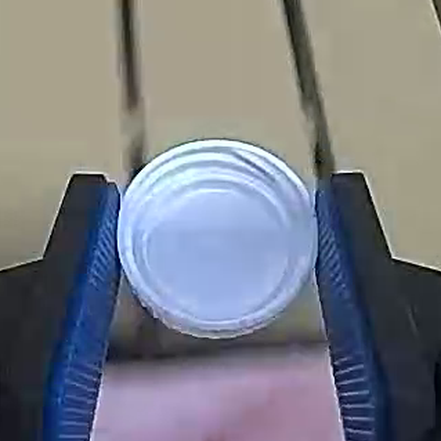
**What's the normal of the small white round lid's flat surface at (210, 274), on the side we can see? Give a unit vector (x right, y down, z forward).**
[0.11, -0.09, -0.99]

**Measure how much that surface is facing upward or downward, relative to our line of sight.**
1 degree up

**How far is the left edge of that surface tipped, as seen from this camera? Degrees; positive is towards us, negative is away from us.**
6

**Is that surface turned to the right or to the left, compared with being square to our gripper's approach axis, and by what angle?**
6 degrees right

